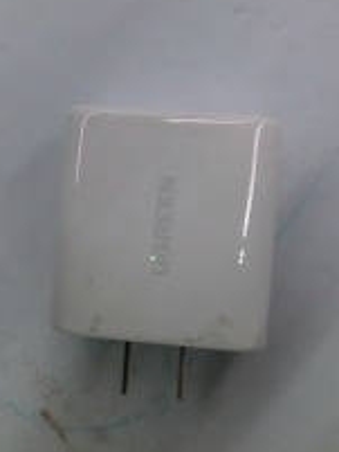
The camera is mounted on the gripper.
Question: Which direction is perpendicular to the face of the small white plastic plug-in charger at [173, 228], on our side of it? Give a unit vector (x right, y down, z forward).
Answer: (0.00, 0.00, -1.00)

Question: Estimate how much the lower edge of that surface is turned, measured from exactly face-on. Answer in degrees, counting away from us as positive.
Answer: 0

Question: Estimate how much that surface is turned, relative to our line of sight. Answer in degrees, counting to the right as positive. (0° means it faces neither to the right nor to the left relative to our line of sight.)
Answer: 0

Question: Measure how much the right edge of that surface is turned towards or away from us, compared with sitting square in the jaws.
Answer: towards us by 4 deg

